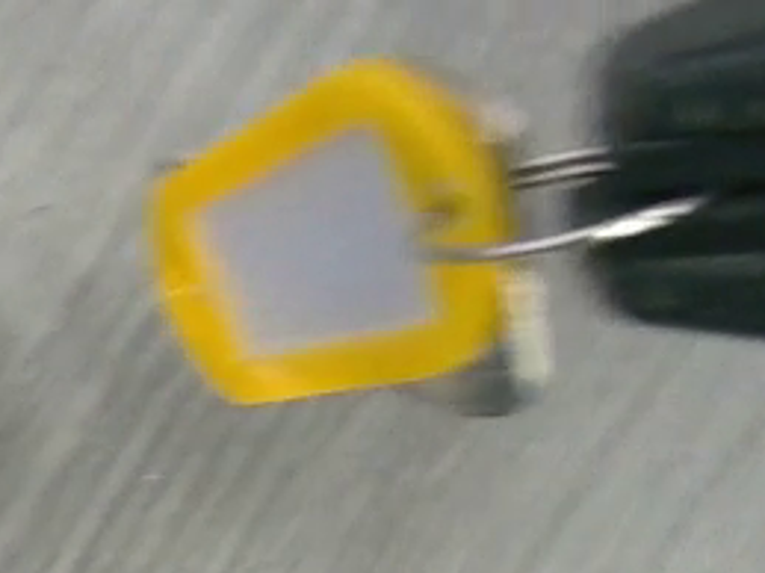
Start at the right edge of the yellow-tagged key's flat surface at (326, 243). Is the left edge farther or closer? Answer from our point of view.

farther

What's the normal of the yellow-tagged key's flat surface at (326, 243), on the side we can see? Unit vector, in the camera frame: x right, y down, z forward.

[-0.76, 0.29, -0.58]

